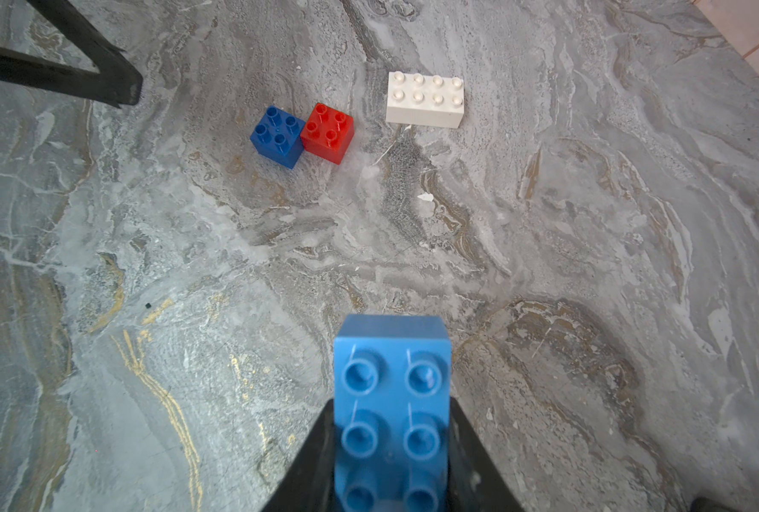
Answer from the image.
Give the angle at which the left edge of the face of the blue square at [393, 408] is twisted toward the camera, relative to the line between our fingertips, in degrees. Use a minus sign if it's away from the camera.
3
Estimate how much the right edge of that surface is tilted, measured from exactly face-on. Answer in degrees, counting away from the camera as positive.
3
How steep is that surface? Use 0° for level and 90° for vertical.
13 degrees
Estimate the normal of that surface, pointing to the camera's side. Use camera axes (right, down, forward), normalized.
(-0.01, -0.01, -1.00)
